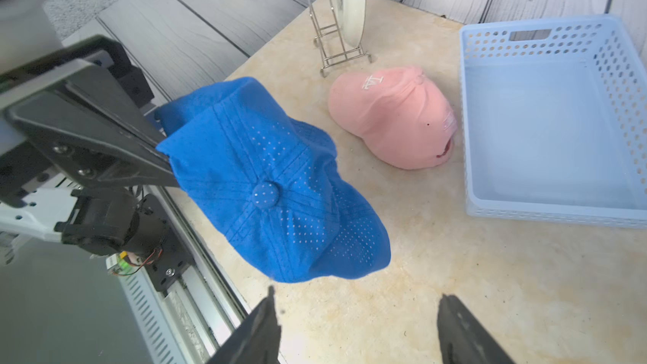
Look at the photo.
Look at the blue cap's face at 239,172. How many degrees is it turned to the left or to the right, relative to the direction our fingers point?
7 degrees to the right
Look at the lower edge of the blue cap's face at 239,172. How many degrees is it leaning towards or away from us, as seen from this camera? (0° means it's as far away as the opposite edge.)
8 degrees away from us
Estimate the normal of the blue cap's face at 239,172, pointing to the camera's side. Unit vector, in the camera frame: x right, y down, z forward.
[-0.04, 0.17, -0.99]
